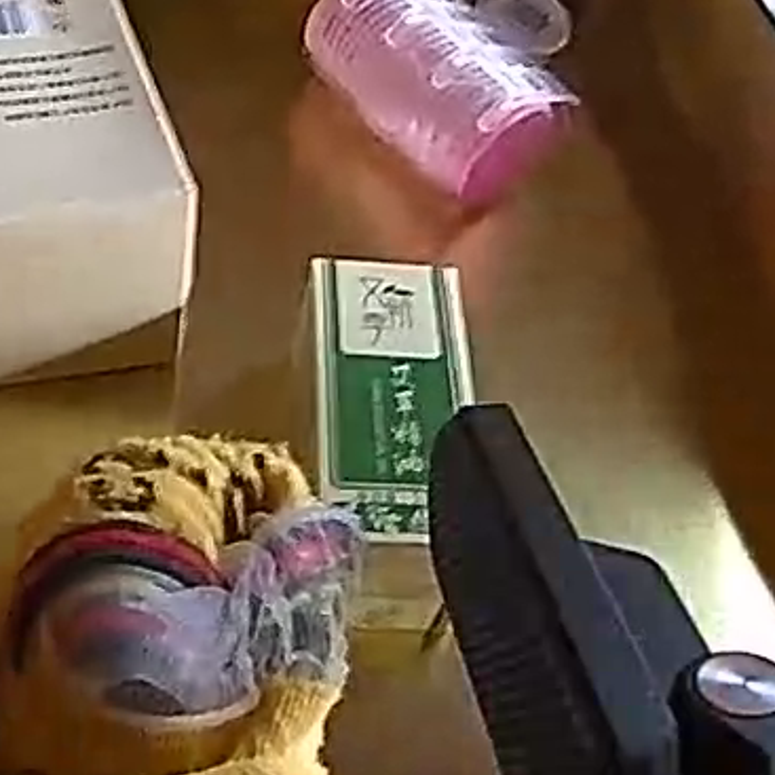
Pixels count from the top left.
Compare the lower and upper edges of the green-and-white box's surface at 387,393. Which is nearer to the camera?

the lower edge

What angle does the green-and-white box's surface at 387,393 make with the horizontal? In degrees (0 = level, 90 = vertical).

5°

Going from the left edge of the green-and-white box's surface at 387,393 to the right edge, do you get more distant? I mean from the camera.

yes

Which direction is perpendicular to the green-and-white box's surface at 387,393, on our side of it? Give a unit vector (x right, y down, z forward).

x=0.17, y=-0.63, z=-0.76

